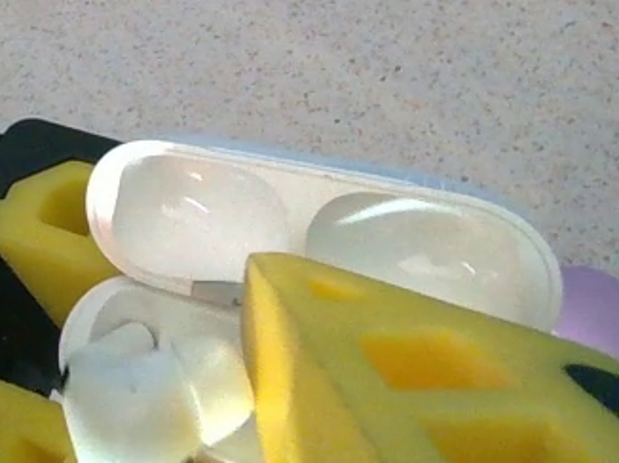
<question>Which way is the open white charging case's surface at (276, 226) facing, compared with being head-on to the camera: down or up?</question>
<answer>Down</answer>
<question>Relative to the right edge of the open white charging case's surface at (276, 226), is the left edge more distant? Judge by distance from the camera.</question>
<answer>Yes</answer>
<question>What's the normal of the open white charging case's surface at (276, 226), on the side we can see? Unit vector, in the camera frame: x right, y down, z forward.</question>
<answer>[-0.26, 0.32, -0.91]</answer>
